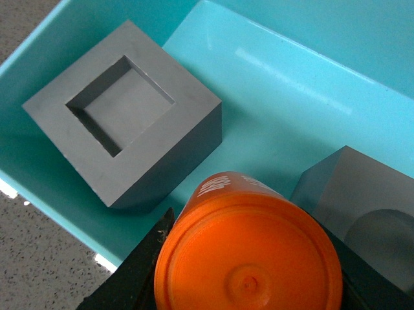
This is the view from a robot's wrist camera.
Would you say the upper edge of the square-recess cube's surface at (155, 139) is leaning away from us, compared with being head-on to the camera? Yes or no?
Yes
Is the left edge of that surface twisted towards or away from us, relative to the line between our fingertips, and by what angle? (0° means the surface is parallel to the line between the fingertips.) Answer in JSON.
{"direction": "away", "degrees": 3}
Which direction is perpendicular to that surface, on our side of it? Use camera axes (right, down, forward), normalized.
x=-0.05, y=-0.29, z=-0.96
